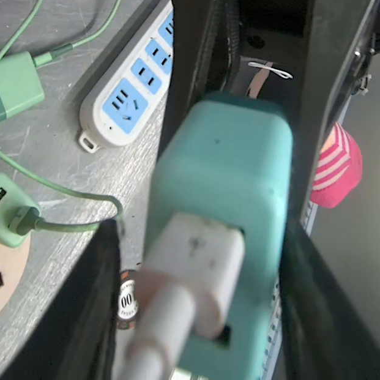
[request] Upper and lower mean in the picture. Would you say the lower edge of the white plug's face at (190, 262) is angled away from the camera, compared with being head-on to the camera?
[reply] No
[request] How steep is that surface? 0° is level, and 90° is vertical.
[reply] 55 degrees
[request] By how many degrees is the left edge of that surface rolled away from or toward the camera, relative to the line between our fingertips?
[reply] 5 degrees toward
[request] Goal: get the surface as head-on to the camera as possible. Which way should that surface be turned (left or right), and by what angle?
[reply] Turn it 5 degrees left
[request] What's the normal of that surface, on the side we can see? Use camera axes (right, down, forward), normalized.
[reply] (0.07, -0.71, -0.70)
